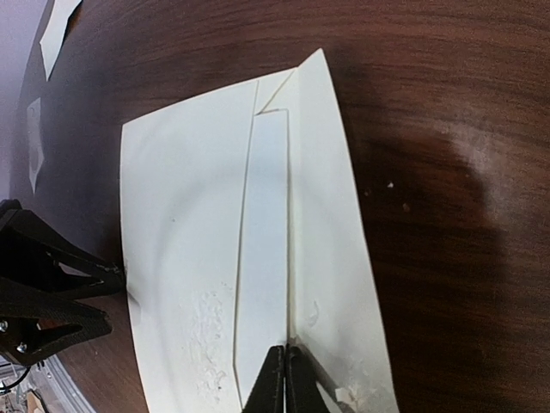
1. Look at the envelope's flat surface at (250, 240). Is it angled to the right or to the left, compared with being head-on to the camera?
Left.
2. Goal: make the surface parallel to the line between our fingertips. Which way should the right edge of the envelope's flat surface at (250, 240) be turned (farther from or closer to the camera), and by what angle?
Turn it farther from the camera by 30 deg.
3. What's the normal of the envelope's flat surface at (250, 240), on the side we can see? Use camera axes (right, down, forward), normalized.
(-0.52, 0.01, -0.86)
